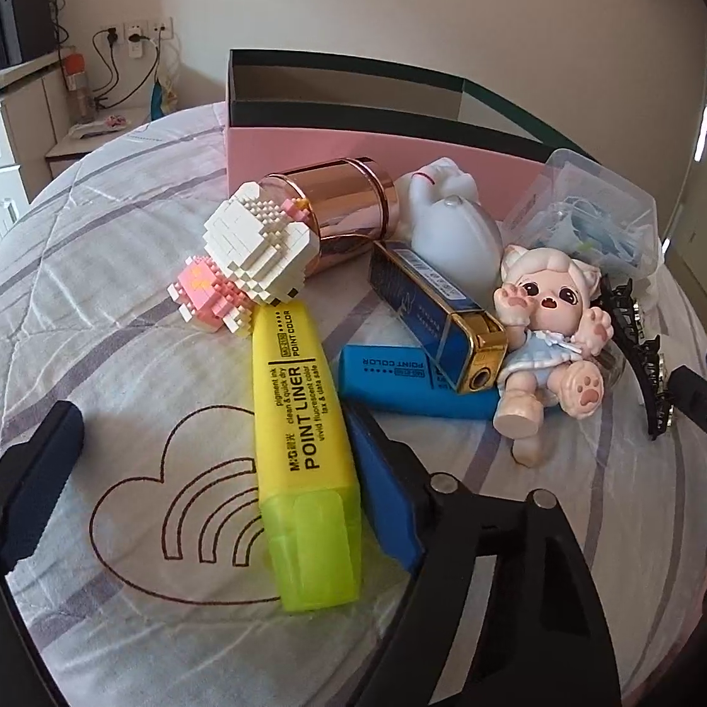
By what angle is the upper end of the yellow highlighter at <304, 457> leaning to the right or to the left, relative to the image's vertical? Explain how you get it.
Ends: upper <283, 301>; lower <315, 611>
Result: To the left by 6 degrees

